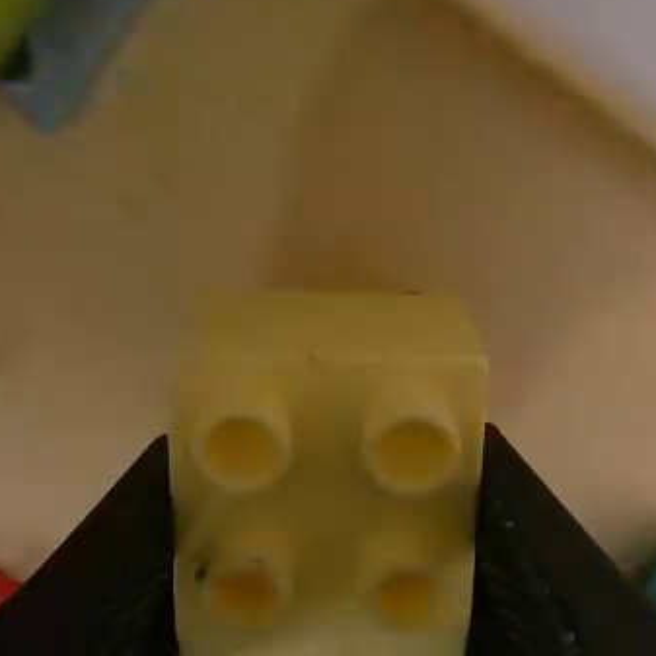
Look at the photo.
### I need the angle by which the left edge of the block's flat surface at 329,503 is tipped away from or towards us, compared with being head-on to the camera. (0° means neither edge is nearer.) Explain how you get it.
Normal (right, down, forward): [0.04, 0.26, -0.96]
Result: Towards by 3°.

